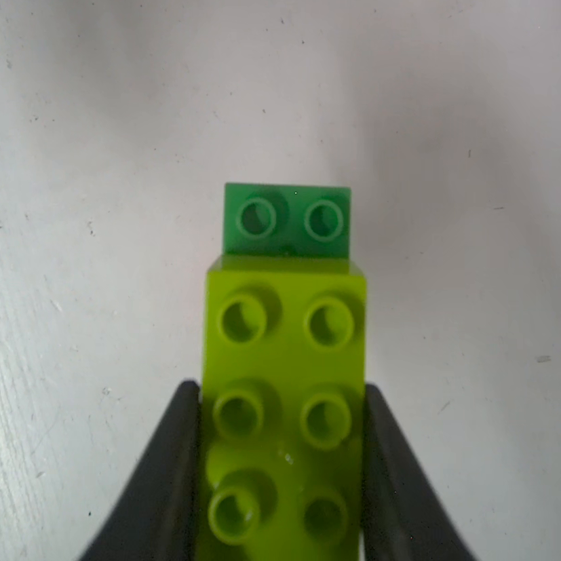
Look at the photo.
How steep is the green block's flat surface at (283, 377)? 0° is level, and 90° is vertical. 5 degrees
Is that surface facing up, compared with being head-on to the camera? no
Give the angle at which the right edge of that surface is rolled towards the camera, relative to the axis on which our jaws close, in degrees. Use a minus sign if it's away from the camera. -2
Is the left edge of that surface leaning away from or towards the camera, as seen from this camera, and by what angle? 3 degrees towards
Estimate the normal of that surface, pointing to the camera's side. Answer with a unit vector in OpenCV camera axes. [0.04, 0.16, -0.99]
